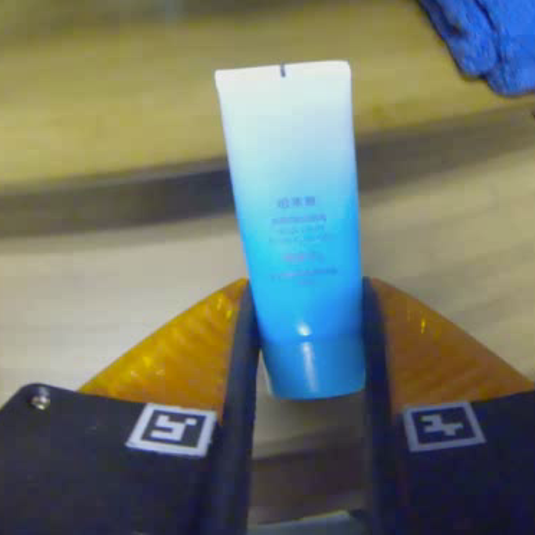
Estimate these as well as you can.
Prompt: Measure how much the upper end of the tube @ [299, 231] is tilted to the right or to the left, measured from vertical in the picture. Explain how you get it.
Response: Ends: upper [286, 64]; lower [315, 397]
Result: 5° left

